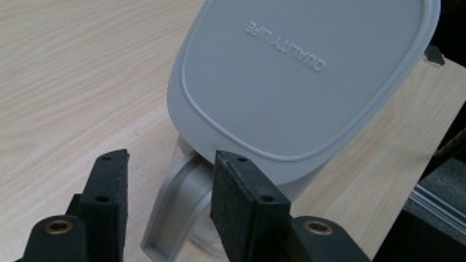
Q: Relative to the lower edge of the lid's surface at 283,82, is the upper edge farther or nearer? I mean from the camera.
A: Farther
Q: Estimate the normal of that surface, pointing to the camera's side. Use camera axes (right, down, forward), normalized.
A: (-0.09, -0.13, -0.99)
